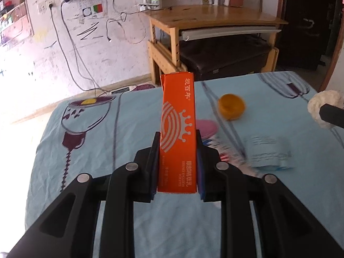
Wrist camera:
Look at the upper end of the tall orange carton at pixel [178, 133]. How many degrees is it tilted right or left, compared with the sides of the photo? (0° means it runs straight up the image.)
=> 0°
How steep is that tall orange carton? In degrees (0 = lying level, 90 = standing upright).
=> 16°
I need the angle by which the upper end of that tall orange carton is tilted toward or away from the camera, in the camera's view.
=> away from the camera by 24°
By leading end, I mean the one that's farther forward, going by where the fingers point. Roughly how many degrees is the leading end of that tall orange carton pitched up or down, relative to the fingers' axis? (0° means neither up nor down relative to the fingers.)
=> up by 41°
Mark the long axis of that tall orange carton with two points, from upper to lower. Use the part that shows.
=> [178, 71] and [178, 193]
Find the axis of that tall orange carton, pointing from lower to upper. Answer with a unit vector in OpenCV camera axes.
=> x=0.01, y=-0.93, z=0.37
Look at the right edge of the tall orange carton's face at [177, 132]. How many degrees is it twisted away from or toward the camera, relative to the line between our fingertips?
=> toward the camera by 5°
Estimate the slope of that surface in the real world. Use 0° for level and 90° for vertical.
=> 17°
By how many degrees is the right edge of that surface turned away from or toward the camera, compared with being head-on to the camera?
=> toward the camera by 4°
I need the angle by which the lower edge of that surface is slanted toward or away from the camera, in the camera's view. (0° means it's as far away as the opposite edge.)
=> toward the camera by 21°
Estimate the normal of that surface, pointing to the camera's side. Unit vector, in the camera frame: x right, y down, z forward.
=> x=-0.10, y=-0.37, z=-0.92
